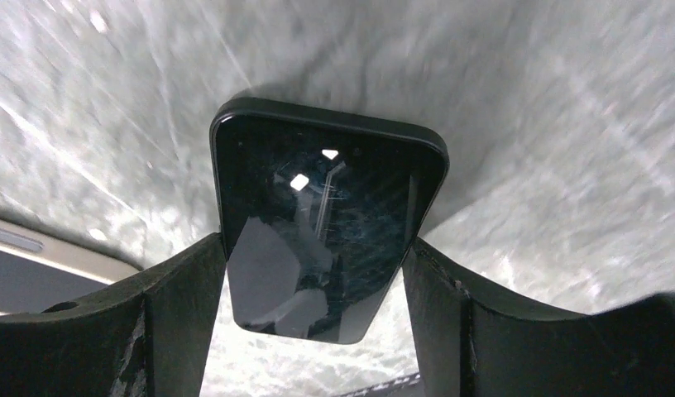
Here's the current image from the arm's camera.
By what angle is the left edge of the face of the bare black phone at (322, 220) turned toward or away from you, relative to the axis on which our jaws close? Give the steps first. Normal (right, down, forward): [-0.05, 0.69, -0.72]
Line between the fingertips: [1.00, 0.00, 0.01]
Result: Away from me by 3 degrees
